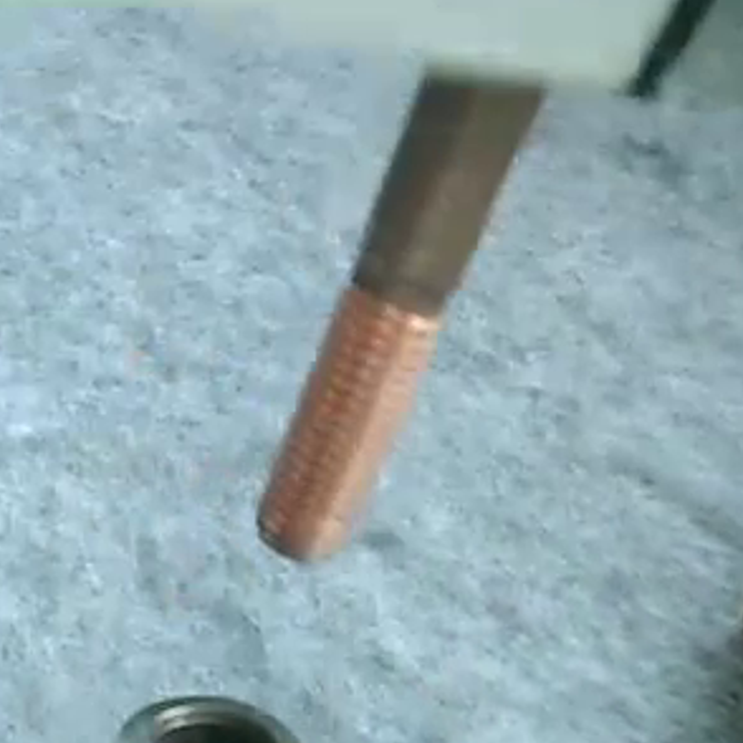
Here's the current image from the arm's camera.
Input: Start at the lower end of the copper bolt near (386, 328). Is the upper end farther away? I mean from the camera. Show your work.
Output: Ends: upper (491, 72); lower (291, 557)
Axis, lower to upper (right, down, forward): [0.36, -0.87, -0.34]
Result: No
